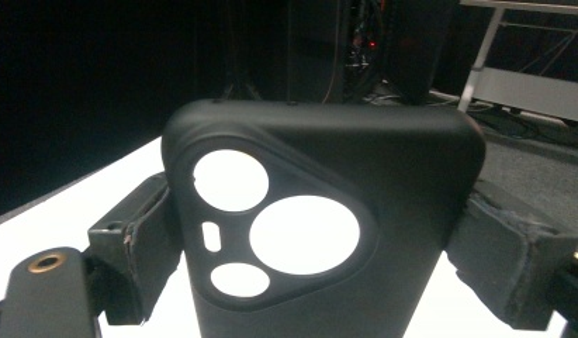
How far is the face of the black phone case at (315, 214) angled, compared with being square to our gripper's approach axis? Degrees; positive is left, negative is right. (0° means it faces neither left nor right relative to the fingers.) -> 1
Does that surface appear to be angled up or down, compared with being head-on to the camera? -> down
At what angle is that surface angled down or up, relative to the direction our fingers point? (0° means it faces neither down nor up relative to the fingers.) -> down by 7°
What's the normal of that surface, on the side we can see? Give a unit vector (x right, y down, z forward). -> (0.02, 0.41, -0.91)
